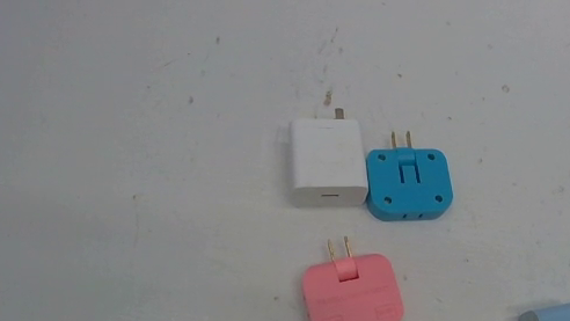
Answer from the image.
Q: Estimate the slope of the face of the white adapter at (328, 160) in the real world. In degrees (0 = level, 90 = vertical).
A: 1°
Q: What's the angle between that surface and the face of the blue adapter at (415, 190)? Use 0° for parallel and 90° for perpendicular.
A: 0°
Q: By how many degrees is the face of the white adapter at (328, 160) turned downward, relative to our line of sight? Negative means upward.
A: -32
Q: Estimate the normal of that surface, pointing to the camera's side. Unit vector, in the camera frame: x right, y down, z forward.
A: x=0.03, y=-0.52, z=-0.85
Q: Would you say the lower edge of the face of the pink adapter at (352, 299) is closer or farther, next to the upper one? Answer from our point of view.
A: closer
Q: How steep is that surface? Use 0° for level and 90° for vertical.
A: 1°
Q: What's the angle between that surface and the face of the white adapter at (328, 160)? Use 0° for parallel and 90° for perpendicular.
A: 1°
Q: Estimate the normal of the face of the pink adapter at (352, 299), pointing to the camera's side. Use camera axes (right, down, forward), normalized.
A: x=0.02, y=-0.53, z=-0.85
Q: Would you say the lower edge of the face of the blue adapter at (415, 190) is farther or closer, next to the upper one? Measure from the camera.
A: closer
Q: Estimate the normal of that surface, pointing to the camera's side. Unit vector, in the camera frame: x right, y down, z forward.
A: x=0.02, y=-0.52, z=-0.85
